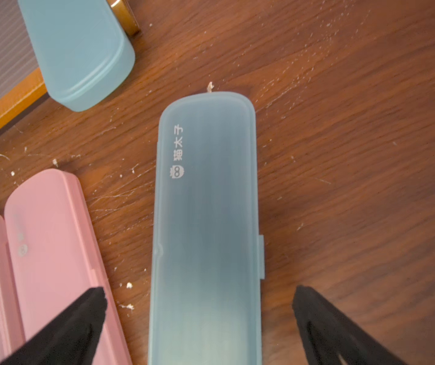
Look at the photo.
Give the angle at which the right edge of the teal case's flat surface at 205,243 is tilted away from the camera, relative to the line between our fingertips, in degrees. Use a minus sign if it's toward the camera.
-13
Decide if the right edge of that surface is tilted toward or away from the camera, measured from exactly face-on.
toward
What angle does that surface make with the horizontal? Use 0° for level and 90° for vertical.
3°
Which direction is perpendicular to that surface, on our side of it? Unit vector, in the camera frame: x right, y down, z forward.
(-0.10, -0.16, -0.98)
